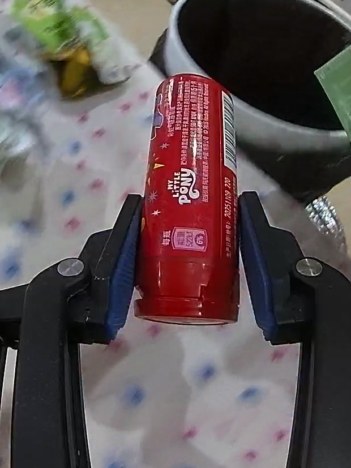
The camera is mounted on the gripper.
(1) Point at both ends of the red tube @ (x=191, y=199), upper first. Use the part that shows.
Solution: (x=196, y=74) and (x=184, y=323)
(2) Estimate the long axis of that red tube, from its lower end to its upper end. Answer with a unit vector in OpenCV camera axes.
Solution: [0.06, -0.96, 0.27]
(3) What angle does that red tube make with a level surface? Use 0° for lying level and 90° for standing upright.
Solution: 5°
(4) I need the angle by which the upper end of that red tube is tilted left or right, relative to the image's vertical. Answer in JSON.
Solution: {"direction": "right", "degrees": 3}
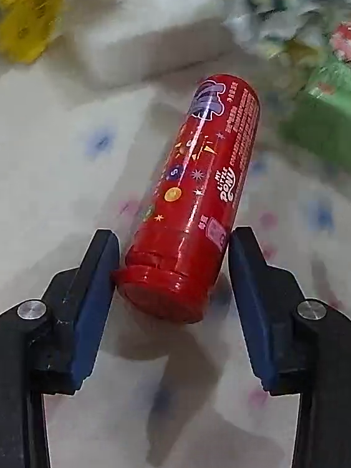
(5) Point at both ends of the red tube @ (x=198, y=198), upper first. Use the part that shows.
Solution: (x=237, y=76) and (x=156, y=318)
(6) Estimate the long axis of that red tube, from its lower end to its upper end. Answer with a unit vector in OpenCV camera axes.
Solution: [0.31, -0.87, 0.39]
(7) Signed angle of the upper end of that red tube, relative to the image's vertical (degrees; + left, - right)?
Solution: -19
